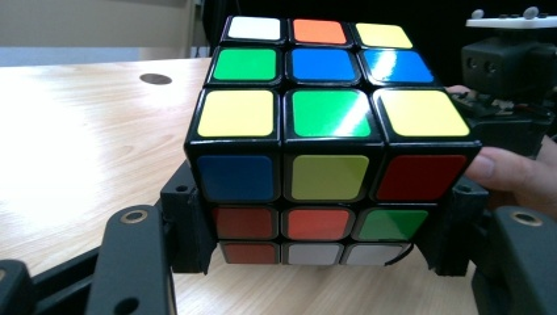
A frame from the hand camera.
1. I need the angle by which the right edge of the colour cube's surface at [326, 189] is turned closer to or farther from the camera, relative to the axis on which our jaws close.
closer by 1 deg
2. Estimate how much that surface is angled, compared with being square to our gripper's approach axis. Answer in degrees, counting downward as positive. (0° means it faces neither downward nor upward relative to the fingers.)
26
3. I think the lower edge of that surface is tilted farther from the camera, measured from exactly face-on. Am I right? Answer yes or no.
yes
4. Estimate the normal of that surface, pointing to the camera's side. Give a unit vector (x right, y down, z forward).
x=-0.01, y=0.69, z=-0.73
